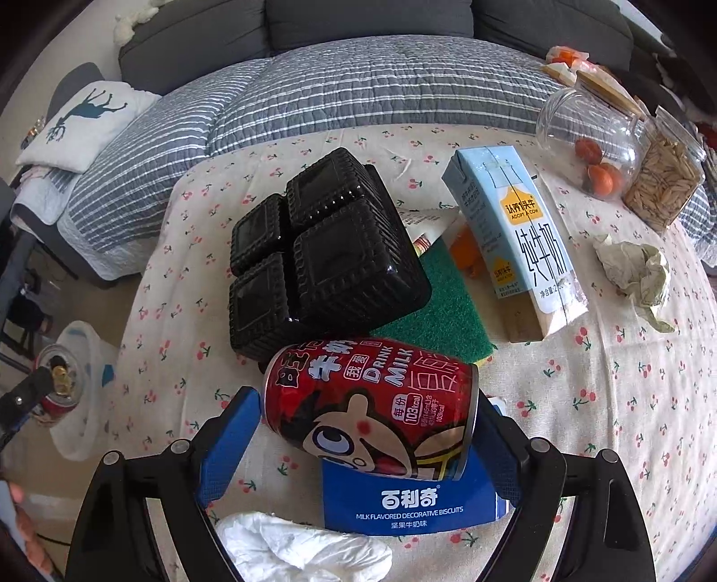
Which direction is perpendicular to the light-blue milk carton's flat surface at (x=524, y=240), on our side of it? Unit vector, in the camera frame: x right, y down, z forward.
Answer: (-0.02, -0.17, -0.99)
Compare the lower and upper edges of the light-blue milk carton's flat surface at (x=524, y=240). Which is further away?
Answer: upper
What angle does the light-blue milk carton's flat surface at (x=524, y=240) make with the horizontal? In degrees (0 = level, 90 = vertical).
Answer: 20 deg
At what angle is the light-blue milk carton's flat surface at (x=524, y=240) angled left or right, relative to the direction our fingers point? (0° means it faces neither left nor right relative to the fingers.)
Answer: 1 deg left
